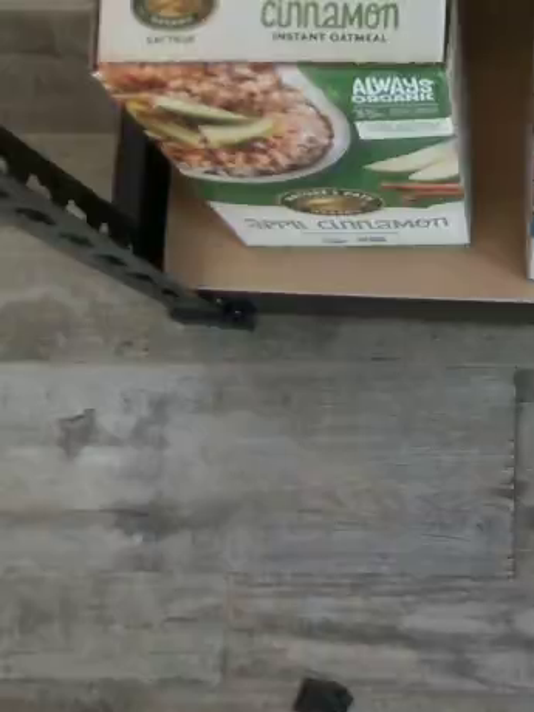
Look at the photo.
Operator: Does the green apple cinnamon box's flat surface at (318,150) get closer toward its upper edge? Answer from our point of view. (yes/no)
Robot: Yes
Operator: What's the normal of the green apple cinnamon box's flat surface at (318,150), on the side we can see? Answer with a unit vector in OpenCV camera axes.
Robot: (-0.04, 0.98, -0.20)
